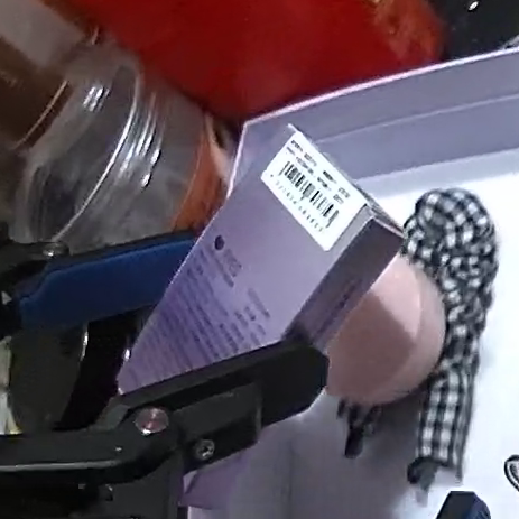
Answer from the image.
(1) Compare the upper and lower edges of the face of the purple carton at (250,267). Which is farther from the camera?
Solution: upper
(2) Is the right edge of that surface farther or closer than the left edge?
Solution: closer
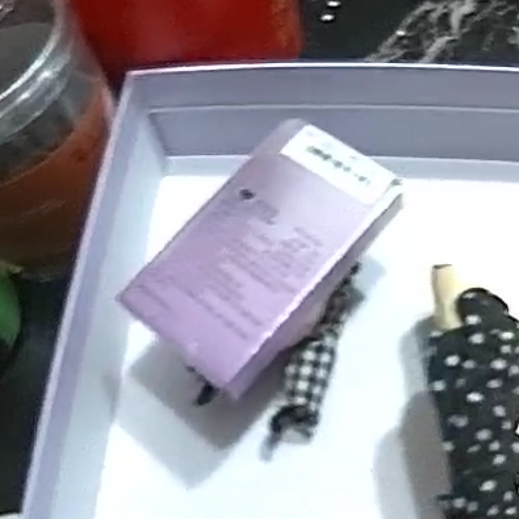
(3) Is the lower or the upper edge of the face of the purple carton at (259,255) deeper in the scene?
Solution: upper
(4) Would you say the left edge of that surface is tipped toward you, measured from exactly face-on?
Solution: no
